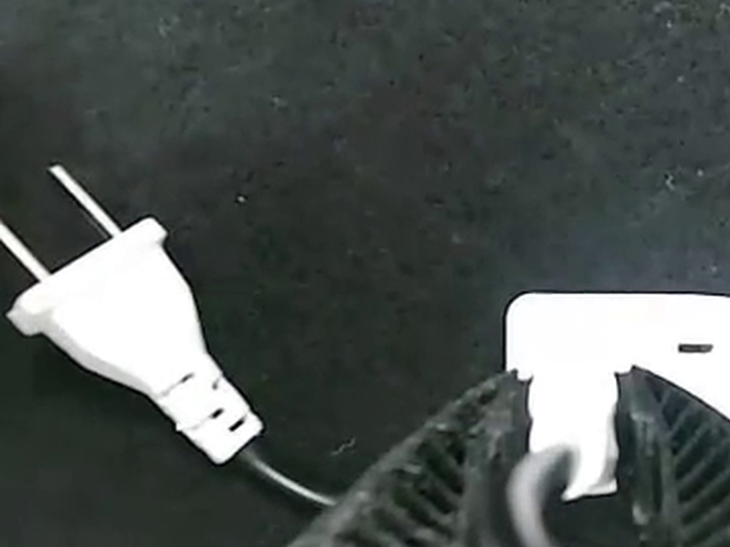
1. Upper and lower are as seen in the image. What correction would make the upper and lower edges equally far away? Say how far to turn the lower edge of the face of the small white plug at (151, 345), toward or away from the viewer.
turn it 3° away from the viewer
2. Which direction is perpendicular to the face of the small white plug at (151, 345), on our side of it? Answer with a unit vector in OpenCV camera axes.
(0.27, -0.11, -0.96)
